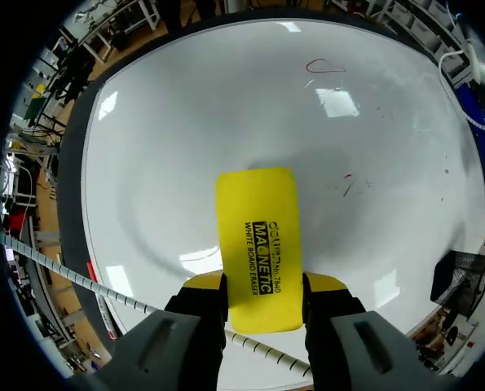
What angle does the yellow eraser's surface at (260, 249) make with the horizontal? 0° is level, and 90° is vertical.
3°
